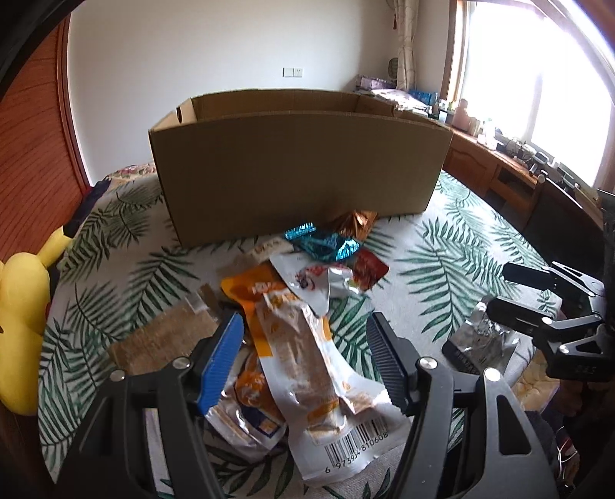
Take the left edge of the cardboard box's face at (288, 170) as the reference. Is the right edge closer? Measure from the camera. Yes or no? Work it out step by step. Normal (right, down, forward): (0.31, 0.70, -0.64)
Result: No.
